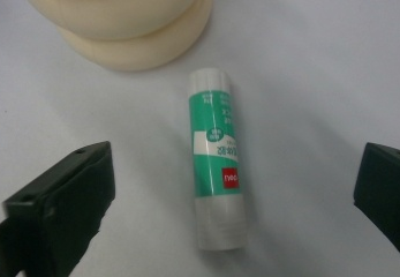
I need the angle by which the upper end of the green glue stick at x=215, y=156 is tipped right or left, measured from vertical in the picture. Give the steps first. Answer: Ends: upper x=209, y=68; lower x=222, y=250
Result: left by 4 degrees
